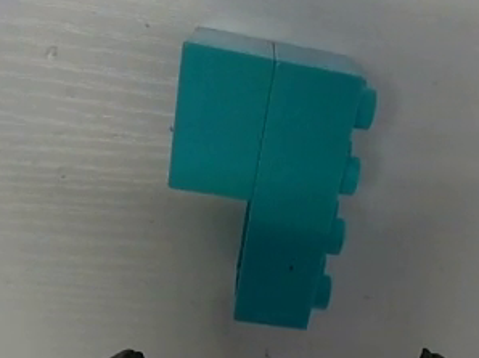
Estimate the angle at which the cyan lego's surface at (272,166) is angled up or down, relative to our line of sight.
down by 17 degrees
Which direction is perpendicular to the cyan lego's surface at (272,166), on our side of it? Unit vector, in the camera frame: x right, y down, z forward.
(-0.02, 0.32, -0.95)
